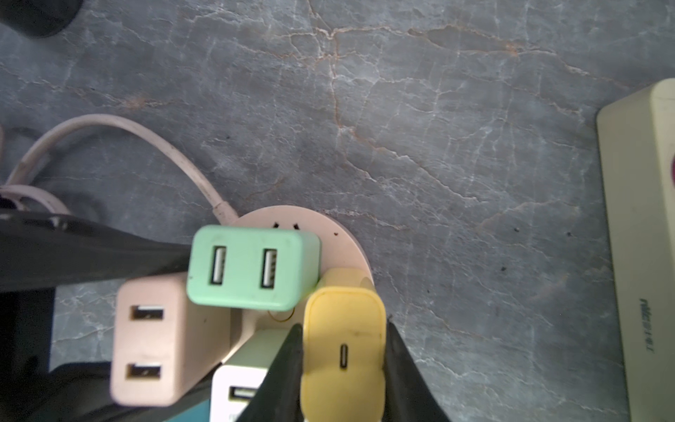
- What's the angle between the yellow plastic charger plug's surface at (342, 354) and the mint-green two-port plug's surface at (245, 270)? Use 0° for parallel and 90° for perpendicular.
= 2 deg
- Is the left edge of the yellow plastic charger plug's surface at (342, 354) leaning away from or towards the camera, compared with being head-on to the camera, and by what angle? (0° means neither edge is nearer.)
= away by 2 deg
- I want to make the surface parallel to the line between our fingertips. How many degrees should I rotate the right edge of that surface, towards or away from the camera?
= turn it away from the camera by 2 deg
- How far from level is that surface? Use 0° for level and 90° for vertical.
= 3 deg
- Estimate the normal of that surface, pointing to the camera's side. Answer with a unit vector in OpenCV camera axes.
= (-0.05, -0.13, -0.99)
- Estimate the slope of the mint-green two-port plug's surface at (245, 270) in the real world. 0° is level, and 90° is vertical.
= 5 deg
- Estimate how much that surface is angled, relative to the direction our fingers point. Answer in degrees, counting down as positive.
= -35
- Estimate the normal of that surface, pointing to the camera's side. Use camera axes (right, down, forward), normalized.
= (-0.01, -0.13, -0.99)
